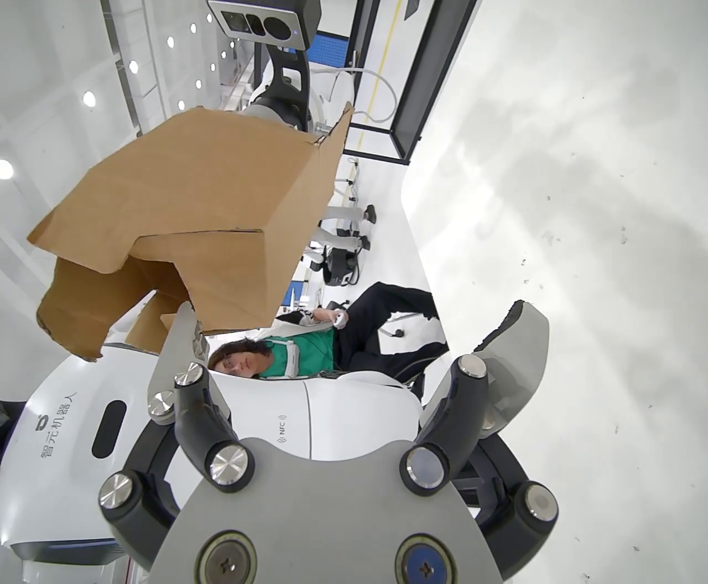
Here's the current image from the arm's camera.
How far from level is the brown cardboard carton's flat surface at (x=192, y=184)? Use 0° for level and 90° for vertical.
89°
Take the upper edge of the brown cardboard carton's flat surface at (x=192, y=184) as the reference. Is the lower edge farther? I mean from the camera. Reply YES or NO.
NO
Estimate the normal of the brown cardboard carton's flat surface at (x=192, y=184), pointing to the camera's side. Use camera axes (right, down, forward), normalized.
(0.20, -0.52, -0.83)
